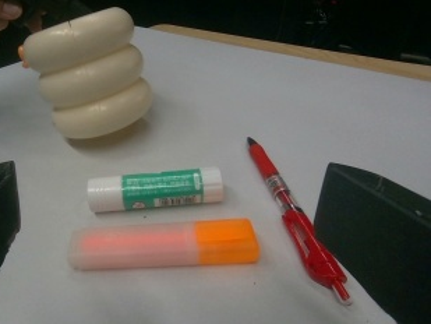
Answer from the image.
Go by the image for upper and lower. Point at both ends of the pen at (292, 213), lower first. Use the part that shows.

(344, 305) and (249, 137)

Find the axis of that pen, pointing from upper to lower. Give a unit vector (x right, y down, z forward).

[0.21, 0.61, -0.76]

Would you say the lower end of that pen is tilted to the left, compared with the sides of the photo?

No

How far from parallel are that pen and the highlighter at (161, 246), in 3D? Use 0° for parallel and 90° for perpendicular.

88°

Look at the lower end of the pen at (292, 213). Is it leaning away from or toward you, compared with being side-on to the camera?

Toward me

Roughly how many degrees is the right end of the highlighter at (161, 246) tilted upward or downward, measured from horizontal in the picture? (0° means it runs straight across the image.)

Upward by 4°

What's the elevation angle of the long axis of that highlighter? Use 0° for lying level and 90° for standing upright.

1°

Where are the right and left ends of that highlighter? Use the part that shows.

(257, 239) and (69, 252)

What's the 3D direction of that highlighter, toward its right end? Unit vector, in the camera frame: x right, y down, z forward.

[0.98, -0.10, 0.15]

